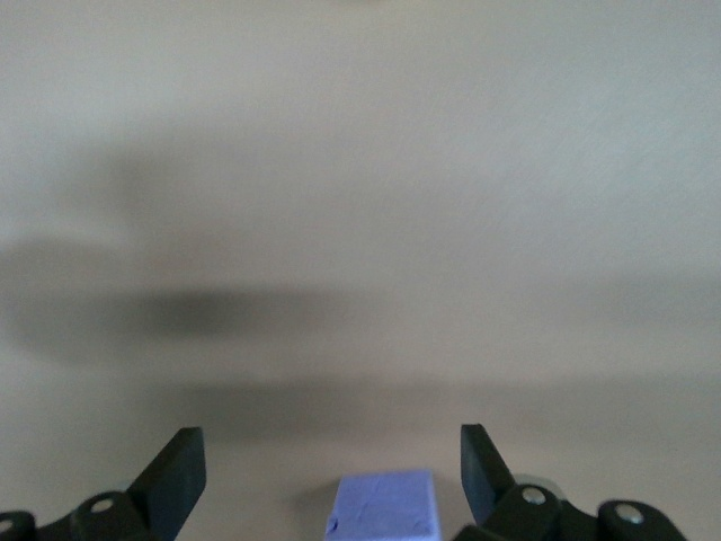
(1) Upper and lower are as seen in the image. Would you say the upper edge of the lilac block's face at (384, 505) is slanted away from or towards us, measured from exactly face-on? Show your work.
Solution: Normal (right, down, forward): (-0.08, -1.00, -0.04)
Result: away from us
